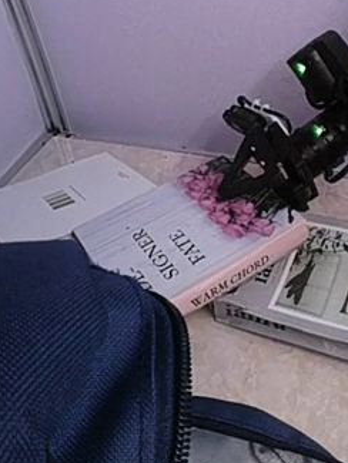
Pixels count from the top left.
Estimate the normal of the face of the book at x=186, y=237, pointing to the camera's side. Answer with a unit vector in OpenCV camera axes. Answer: (-0.14, -0.71, -0.69)
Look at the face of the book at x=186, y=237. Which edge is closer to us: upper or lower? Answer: Lower
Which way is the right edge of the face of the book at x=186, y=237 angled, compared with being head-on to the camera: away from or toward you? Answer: Toward
